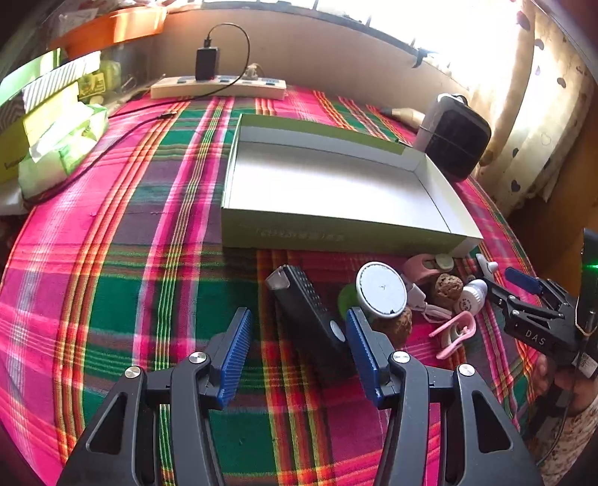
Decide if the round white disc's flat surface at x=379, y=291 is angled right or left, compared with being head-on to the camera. right
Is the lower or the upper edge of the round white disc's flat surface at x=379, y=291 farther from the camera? upper
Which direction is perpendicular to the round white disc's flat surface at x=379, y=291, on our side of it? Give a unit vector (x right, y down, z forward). [0.24, -0.58, -0.78]
